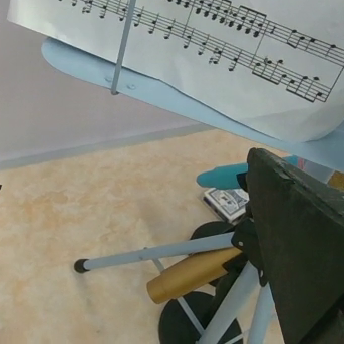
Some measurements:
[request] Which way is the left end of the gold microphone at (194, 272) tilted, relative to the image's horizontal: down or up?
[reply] down
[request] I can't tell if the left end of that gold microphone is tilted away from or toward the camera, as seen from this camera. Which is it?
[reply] away from the camera
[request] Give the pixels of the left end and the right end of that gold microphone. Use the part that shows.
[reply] (148, 294) and (240, 250)
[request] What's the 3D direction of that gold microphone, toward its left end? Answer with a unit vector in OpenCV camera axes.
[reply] [-0.80, 0.49, 0.35]
